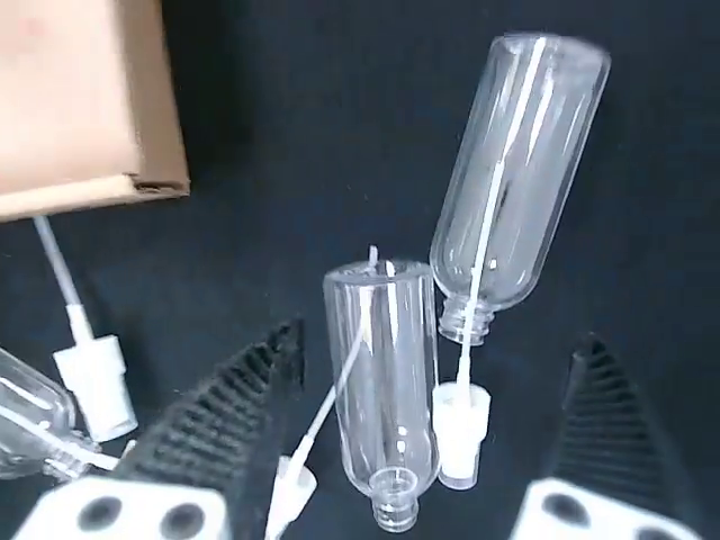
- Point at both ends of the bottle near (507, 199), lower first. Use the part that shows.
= (458, 342) and (563, 36)
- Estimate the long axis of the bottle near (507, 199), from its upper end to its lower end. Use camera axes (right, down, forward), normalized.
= (-0.28, 0.94, 0.19)
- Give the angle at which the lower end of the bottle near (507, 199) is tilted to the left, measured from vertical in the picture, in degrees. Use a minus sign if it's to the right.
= 19
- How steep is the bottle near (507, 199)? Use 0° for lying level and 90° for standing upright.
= 1°
